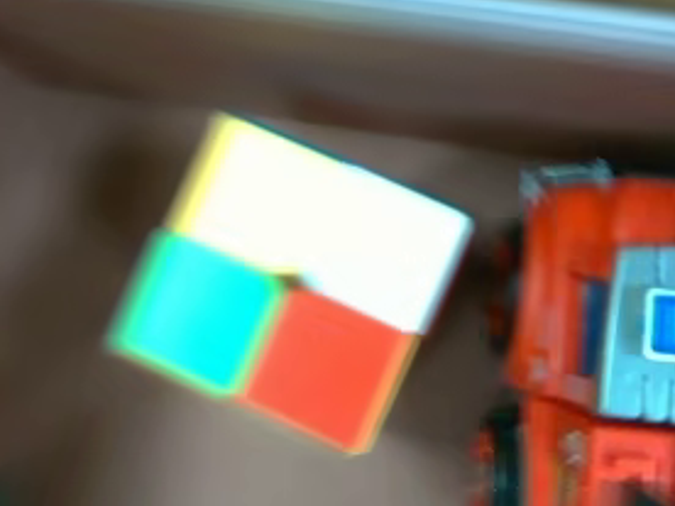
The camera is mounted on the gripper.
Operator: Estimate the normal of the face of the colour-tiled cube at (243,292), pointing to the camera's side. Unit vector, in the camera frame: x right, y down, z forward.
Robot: [-0.09, -0.07, -0.99]
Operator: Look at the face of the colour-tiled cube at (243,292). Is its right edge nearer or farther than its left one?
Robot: Nearer.
